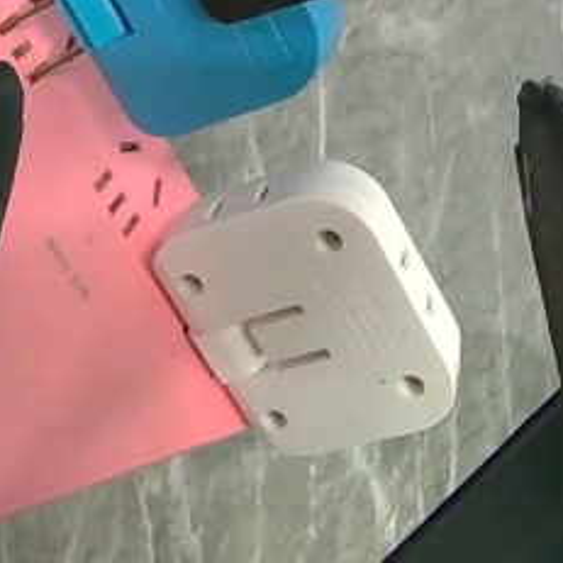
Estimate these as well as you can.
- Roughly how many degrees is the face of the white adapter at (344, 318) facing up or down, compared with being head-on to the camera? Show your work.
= Normal (right, down, forward): x=-0.28, y=0.63, z=-0.73
Result: 42 deg down.
